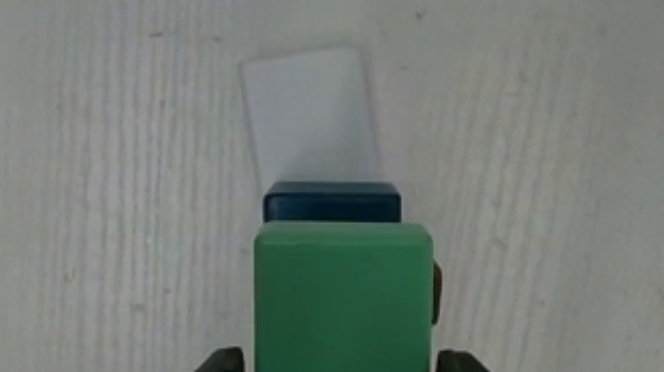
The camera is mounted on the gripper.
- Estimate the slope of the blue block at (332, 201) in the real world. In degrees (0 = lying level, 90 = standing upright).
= 3°.
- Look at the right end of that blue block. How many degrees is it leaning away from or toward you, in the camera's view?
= 3° away.
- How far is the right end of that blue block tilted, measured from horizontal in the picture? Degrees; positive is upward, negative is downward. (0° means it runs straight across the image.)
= -2
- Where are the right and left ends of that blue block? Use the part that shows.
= (400, 203) and (263, 199)
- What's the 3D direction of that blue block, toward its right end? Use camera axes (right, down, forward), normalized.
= [1.00, 0.03, 0.05]
